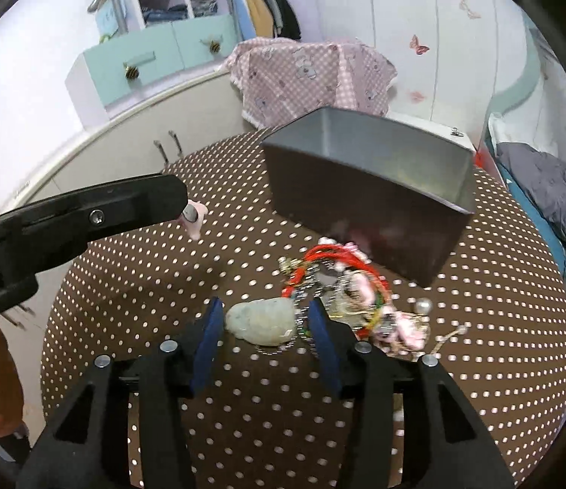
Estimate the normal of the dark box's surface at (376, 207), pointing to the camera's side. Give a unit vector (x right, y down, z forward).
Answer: (-0.61, 0.65, -0.46)
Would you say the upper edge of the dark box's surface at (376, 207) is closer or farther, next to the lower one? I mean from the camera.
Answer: Closer
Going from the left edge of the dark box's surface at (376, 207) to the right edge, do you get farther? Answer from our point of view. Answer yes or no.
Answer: No
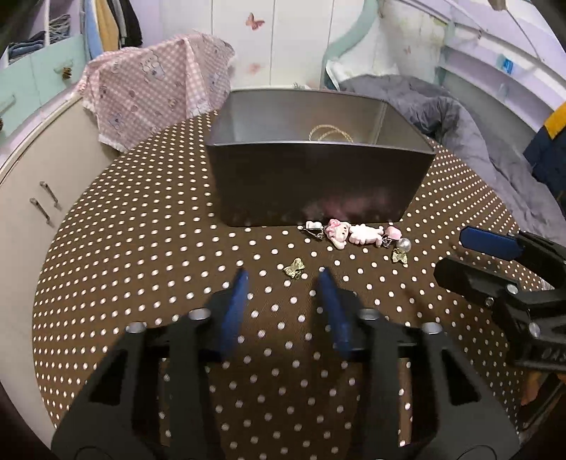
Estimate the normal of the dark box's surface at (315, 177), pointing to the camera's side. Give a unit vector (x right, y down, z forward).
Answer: (0.05, 0.80, -0.60)
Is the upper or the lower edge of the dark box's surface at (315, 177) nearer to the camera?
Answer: Upper
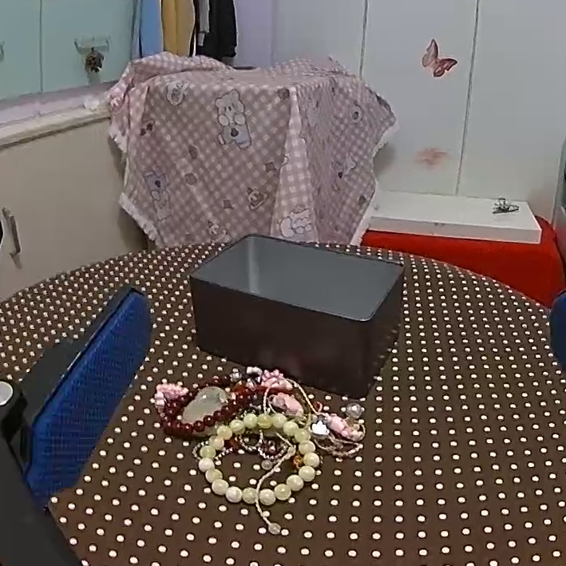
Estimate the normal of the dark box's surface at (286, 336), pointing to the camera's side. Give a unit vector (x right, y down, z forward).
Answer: (-0.45, 0.43, -0.79)
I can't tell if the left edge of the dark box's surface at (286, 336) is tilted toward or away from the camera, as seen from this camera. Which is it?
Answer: Away
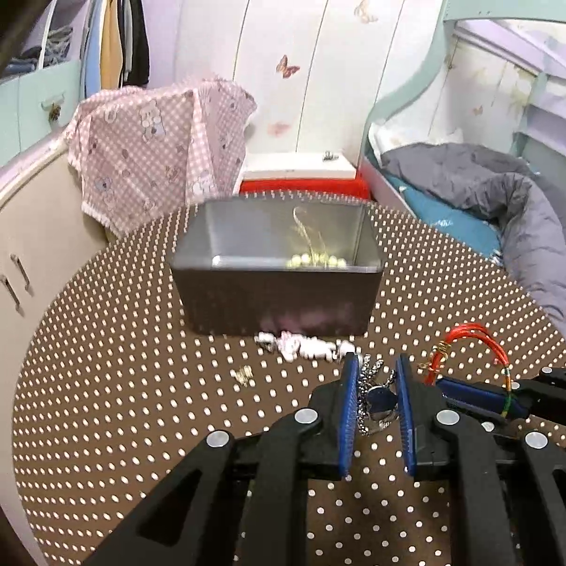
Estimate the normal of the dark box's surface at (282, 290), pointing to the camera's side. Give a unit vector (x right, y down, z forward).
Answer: (-0.05, 0.67, -0.74)
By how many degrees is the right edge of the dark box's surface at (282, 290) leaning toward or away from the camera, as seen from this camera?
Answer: 4° toward
